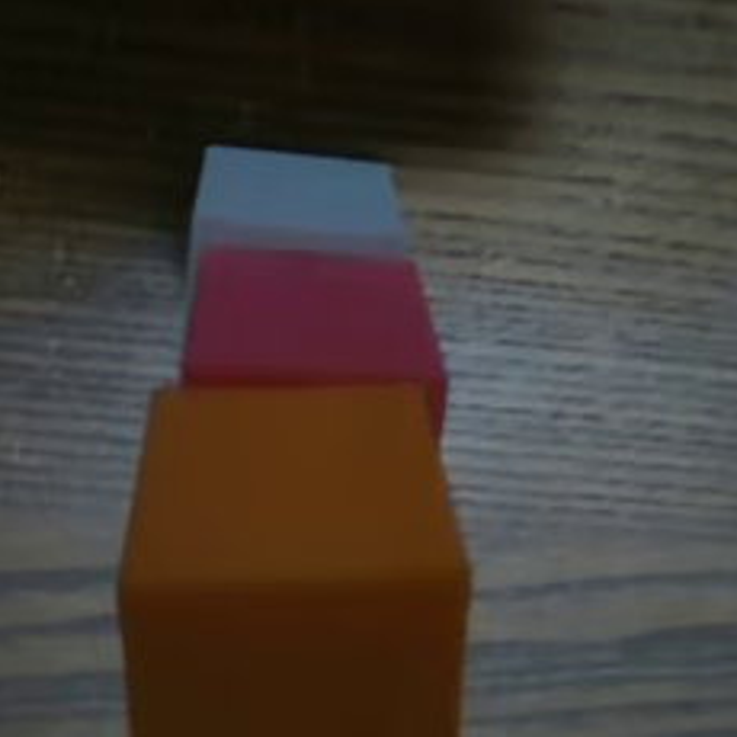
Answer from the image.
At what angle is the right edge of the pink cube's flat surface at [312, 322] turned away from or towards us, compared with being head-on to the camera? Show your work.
Normal (right, down, forward): [0.09, -0.81, -0.58]
Result: away from us by 7°
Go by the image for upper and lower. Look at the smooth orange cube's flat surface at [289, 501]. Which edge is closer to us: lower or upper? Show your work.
Normal (right, down, forward): [0.04, -0.78, -0.63]
Result: the lower edge
